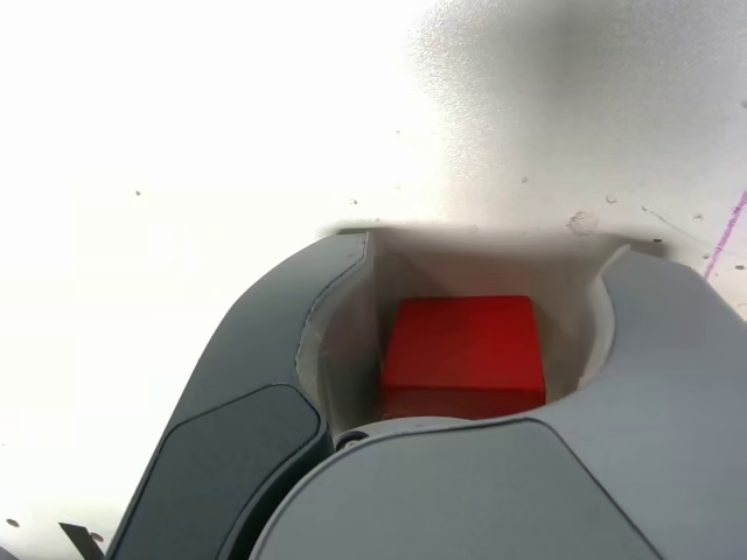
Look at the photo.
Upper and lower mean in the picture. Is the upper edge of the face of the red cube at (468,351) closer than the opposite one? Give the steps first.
Normal (right, down, forward): [-0.14, -0.82, -0.56]
Result: No
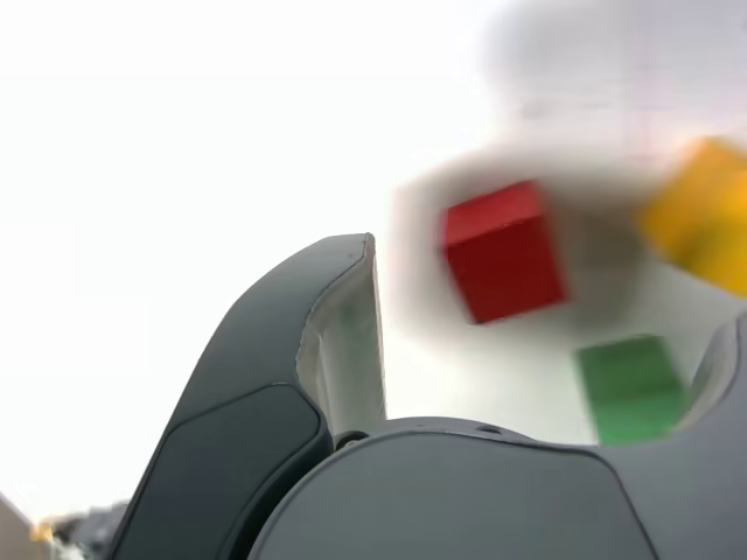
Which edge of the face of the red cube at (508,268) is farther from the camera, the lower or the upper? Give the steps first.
Normal (right, down, forward): [-0.20, 0.48, -0.86]
Result: The lower edge
